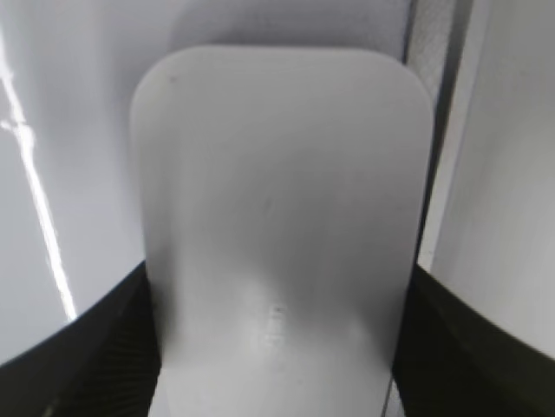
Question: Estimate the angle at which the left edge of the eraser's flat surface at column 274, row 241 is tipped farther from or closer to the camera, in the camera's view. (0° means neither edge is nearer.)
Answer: 2° farther

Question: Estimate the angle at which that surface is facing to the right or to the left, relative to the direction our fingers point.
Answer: 3° left

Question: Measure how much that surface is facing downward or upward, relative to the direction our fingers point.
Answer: 6° up

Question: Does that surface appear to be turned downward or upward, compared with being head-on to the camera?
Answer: down

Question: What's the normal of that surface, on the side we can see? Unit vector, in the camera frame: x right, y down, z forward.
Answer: (-0.02, 0.35, -0.94)

